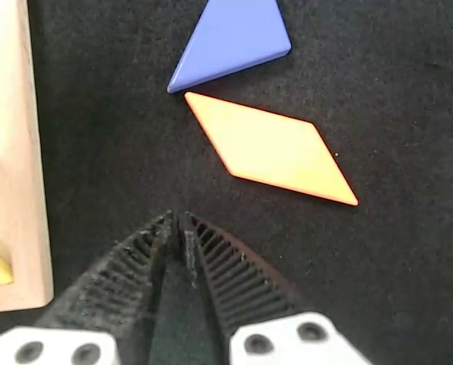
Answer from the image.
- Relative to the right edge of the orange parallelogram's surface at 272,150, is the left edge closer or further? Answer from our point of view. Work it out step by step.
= Normal (right, down, forward): [0.08, -0.02, -1.00]
Result: closer
